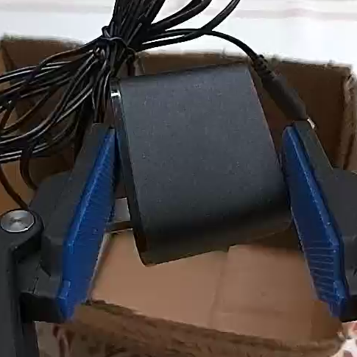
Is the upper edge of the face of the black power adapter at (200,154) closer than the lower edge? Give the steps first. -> Normal (right, down, forward): x=0.10, y=-0.25, z=-0.96
Result: No
